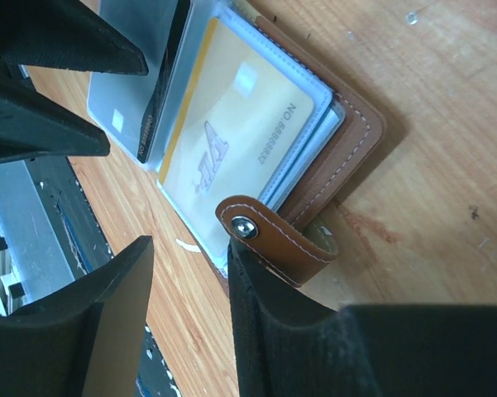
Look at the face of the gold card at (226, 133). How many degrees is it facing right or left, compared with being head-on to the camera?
48 deg left.

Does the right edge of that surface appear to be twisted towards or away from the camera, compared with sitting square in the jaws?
Towards.

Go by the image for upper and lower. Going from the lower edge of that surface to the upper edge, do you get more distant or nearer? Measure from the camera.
Nearer.

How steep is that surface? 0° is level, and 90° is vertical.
1 deg.

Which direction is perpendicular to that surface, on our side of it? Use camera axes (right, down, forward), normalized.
[-0.69, 0.24, -0.68]

